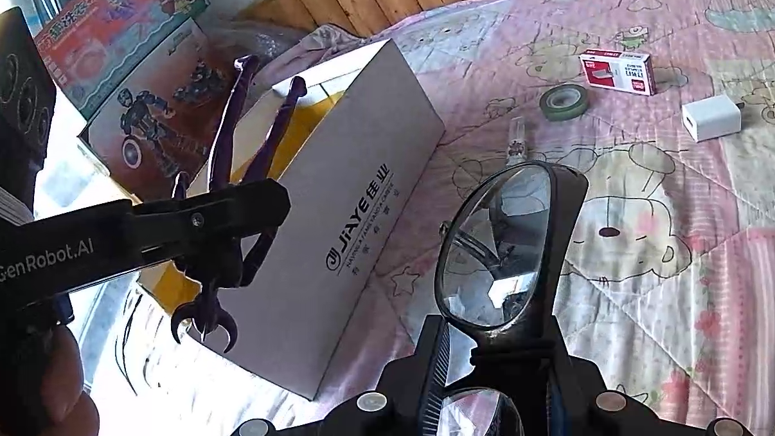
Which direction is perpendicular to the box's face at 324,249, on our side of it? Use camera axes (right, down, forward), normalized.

(0.74, 0.03, -0.67)

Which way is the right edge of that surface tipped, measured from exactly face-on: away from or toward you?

Away from me.

